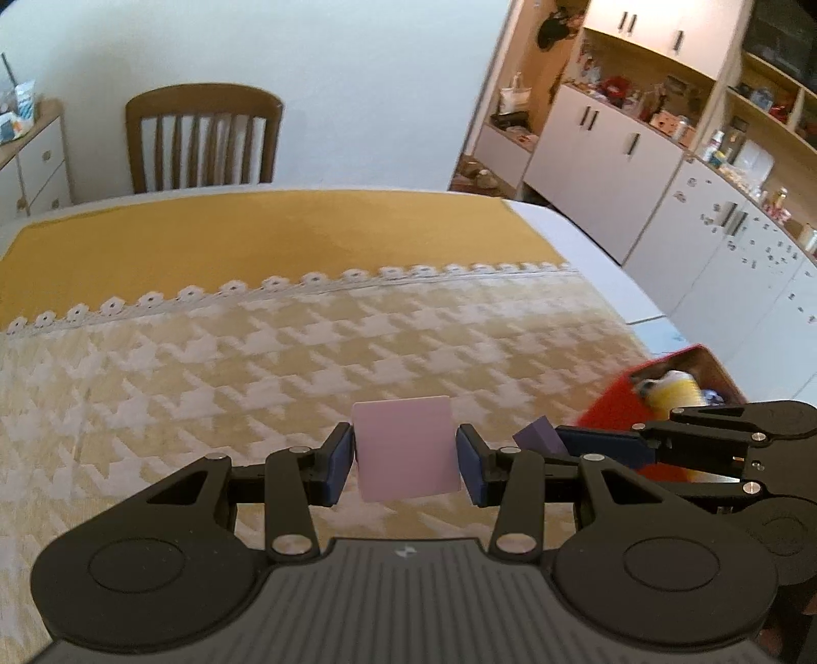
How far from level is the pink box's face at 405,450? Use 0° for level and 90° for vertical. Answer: 31°.
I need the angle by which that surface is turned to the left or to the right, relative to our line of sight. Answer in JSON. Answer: {"direction": "right", "degrees": 7}
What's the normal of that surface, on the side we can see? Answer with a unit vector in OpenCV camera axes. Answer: x=0.13, y=-0.25, z=-0.96
